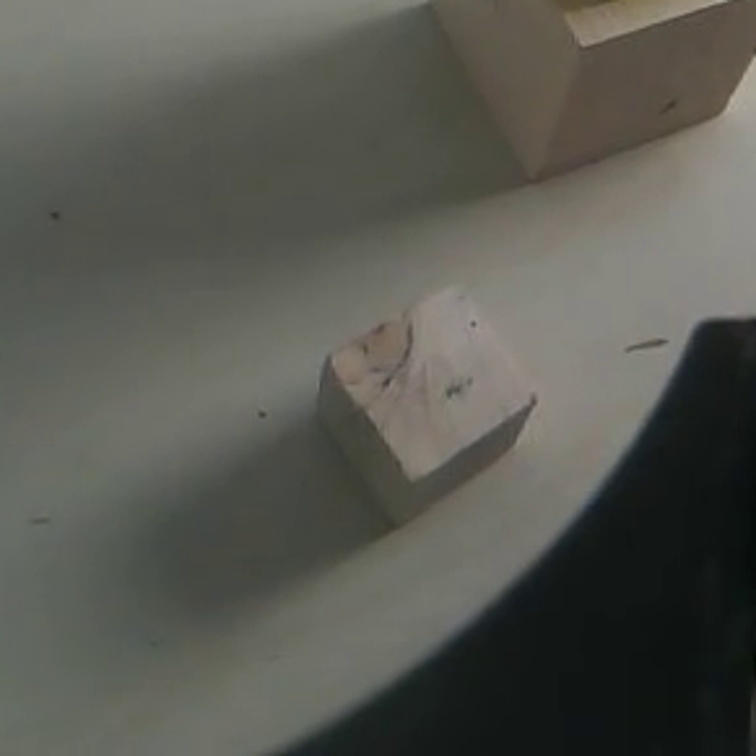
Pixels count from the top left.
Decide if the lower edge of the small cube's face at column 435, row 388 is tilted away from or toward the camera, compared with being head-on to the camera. Toward the camera
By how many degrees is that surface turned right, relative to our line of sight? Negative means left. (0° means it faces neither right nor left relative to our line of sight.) 7
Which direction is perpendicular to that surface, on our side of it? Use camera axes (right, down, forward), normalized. x=0.08, y=-0.37, z=-0.92
